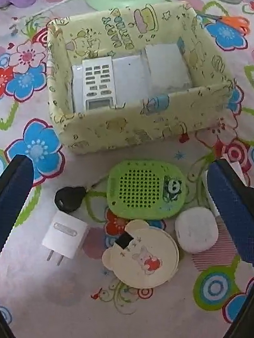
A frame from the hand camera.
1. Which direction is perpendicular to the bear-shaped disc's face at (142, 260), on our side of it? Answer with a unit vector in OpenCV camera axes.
[-0.03, -0.30, -0.95]
